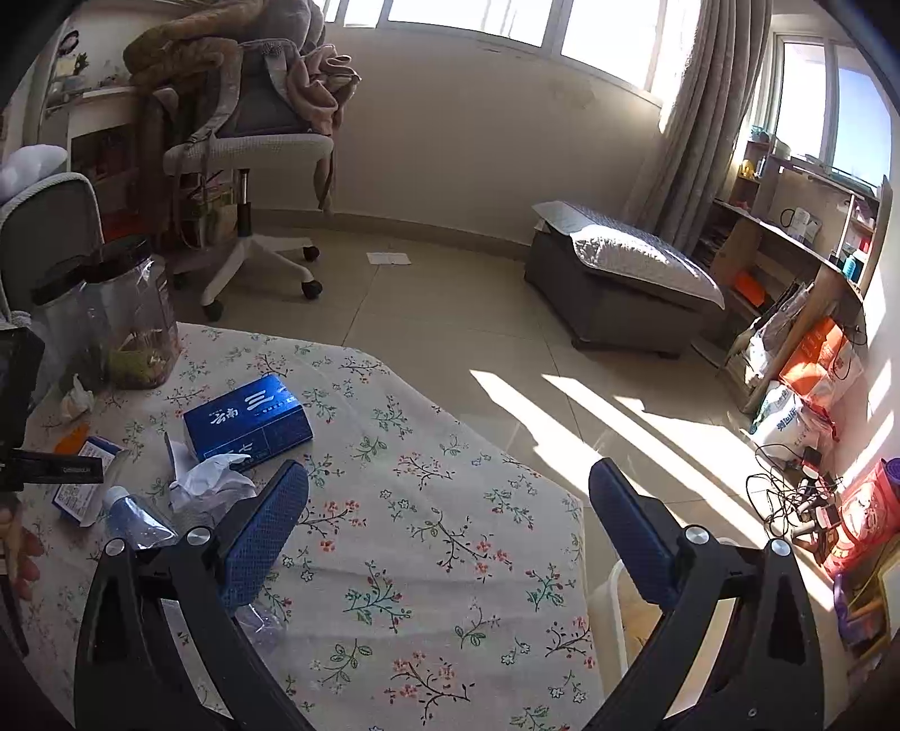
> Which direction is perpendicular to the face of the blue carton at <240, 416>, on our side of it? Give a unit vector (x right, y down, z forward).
(0.16, -0.77, -0.61)
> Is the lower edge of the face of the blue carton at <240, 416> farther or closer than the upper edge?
Closer
